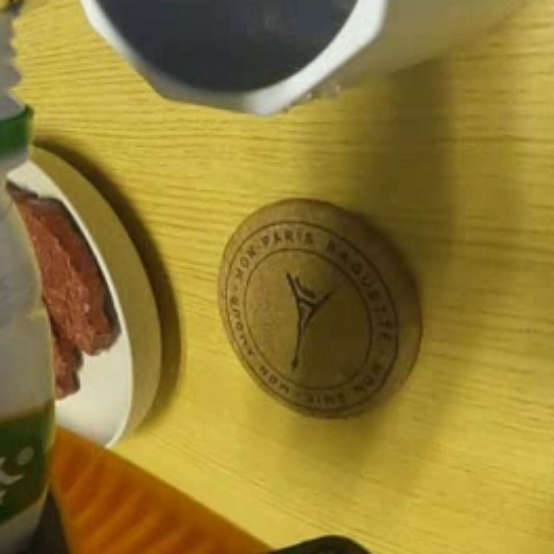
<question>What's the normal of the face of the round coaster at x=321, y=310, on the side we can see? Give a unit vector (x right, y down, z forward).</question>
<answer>[-0.62, 0.39, -0.68]</answer>
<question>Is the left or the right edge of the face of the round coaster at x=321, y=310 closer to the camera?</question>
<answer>the right edge</answer>
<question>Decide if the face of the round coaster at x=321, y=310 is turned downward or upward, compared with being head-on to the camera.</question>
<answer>downward</answer>
